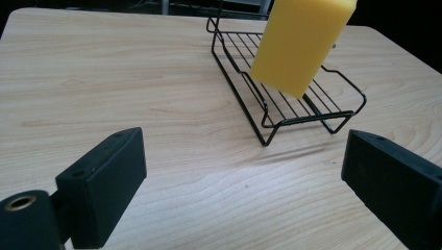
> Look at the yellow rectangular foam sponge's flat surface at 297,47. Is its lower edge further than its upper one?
Yes.
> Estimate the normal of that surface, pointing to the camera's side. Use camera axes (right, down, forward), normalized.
(-0.37, 0.61, -0.70)
